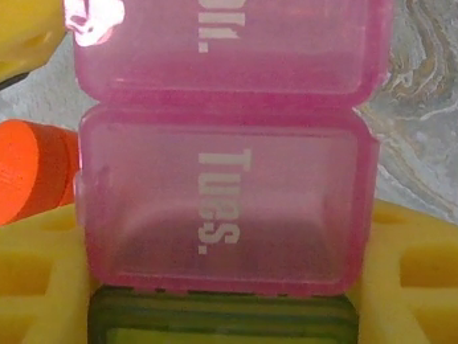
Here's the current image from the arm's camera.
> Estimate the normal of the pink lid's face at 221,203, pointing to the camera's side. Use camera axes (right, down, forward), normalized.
[0.01, 0.45, -0.89]
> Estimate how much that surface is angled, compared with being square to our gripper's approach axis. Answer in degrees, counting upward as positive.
14
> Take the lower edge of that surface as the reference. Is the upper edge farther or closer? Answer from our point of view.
closer
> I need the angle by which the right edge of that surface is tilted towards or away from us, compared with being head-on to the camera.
0 degrees
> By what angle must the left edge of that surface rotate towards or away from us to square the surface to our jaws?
turn it 1 degree towards us
